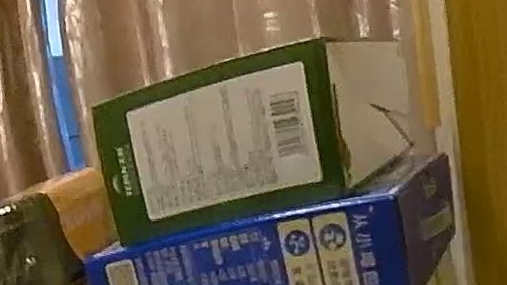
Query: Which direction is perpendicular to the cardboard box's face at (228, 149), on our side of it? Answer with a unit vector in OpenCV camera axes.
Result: x=-0.37, y=0.14, z=-0.92
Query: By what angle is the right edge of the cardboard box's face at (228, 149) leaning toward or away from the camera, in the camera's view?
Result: toward by 24°
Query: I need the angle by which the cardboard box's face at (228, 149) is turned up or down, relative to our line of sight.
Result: down by 9°
